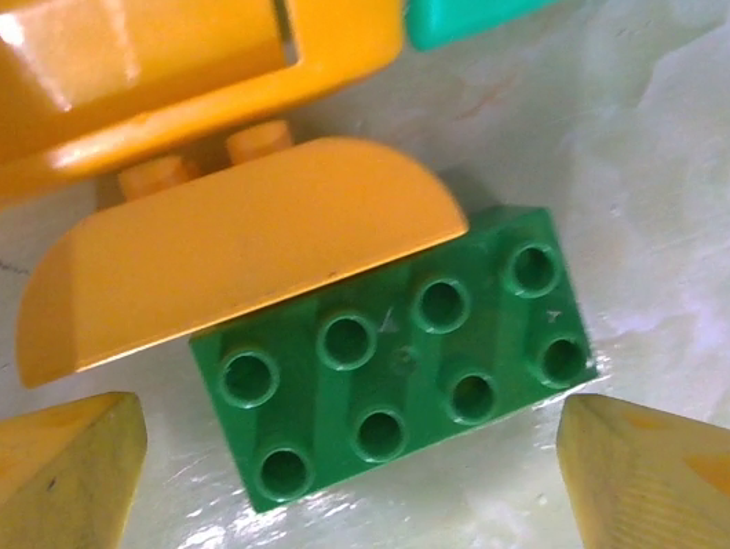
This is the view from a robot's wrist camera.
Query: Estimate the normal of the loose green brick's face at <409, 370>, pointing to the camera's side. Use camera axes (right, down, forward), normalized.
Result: (0.15, 0.16, -0.98)
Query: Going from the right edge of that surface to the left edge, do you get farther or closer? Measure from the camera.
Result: Closer
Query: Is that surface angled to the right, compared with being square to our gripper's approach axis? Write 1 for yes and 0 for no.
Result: 1
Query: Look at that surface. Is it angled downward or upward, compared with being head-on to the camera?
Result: Downward
